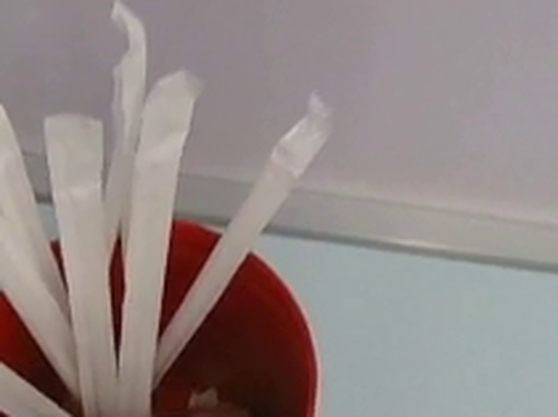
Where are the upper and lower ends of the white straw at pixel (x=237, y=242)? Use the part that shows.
(x=325, y=102) and (x=152, y=377)

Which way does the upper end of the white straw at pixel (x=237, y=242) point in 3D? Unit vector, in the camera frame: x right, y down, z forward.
x=0.44, y=-0.66, z=-0.61

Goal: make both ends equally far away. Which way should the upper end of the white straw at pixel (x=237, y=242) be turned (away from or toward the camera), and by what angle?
turn it away from the camera by 42°

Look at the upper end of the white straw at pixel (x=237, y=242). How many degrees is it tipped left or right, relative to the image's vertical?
right by 32°

